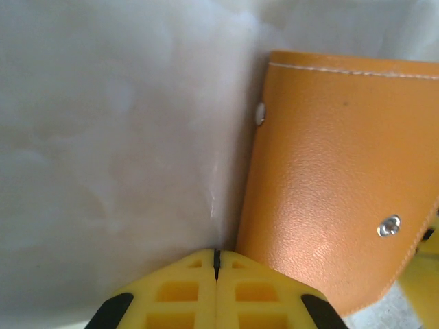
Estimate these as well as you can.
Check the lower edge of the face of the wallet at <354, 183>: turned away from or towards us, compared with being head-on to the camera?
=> Away from us.
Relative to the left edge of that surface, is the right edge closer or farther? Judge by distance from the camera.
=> Farther.
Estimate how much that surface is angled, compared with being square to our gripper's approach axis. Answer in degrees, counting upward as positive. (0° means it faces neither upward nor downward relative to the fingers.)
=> -2
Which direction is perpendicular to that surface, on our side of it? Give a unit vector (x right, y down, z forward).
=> [0.30, 0.44, -0.85]
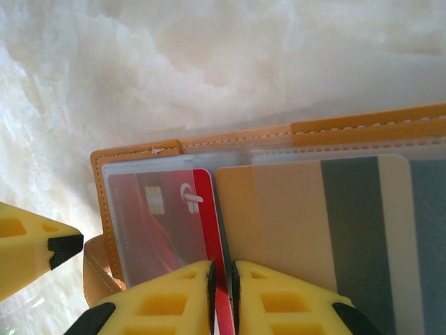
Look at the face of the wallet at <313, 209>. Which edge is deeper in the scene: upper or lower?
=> The lower edge.
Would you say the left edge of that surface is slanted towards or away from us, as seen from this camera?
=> Away from us.
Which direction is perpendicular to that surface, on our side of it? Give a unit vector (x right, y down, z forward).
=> [-0.57, 0.18, -0.80]
